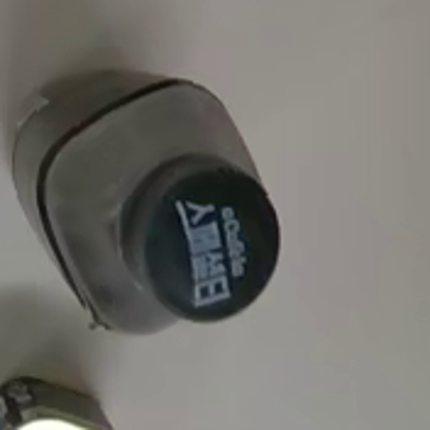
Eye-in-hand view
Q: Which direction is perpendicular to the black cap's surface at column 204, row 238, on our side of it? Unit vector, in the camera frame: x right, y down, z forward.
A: [0.31, 0.20, -0.93]
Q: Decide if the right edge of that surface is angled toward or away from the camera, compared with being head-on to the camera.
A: Away.
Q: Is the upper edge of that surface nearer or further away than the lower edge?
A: Nearer.
